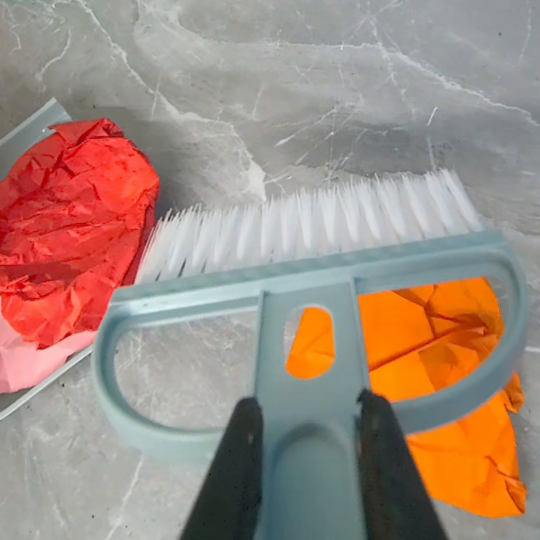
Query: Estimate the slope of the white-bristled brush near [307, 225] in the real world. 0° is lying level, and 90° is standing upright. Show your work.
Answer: Ends: right [477, 196]; left [132, 255]
Axis, left to right (right, down, forward): [0.99, -0.15, -0.08]
Up: [-0.24, -0.22, -0.95]
Result: 8°
